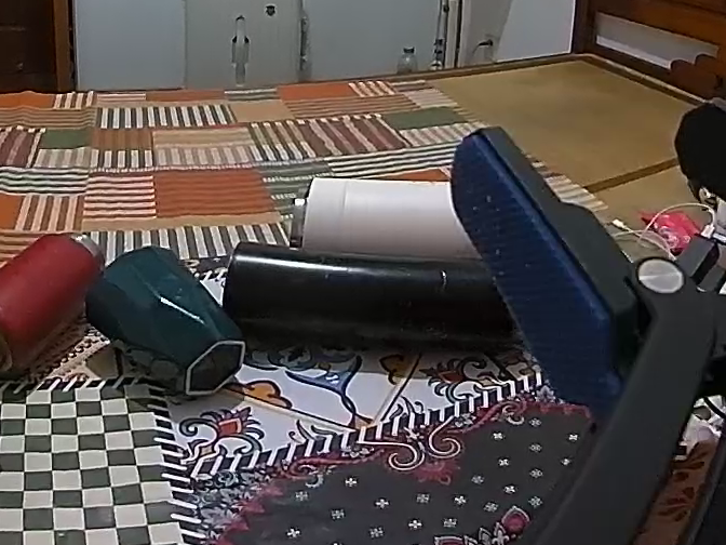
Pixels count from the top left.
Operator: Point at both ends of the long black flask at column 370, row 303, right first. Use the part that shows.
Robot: column 519, row 305 and column 222, row 290
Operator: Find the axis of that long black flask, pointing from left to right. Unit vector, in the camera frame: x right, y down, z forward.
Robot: (1.00, 0.08, -0.04)
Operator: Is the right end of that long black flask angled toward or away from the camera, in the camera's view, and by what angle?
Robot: Toward the camera by 1 degree
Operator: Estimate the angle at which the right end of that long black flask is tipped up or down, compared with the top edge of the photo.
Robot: Down by 3 degrees
